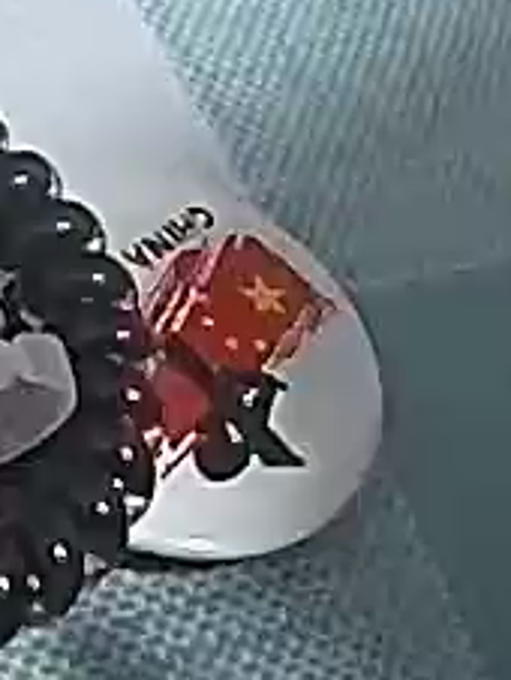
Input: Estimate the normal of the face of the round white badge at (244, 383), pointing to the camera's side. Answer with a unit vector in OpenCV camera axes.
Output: x=0.37, y=-0.62, z=-0.70
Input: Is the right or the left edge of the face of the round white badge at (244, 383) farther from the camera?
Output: Right
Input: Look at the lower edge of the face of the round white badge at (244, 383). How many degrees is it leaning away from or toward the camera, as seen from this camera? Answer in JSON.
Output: {"direction": "toward", "degrees": 40}
